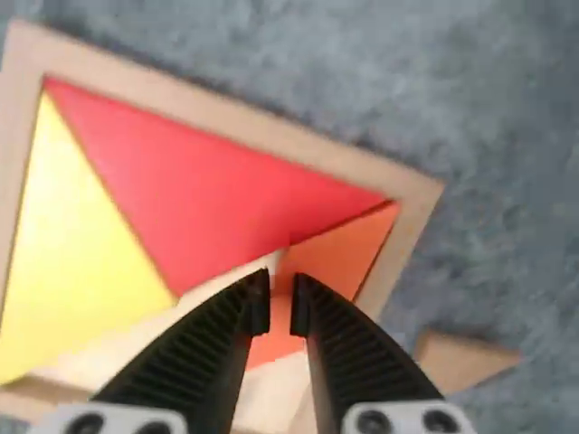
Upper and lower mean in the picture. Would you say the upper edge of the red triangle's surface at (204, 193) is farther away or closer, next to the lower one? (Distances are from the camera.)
closer
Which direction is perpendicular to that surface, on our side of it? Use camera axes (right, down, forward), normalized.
(0.01, 0.33, -0.95)
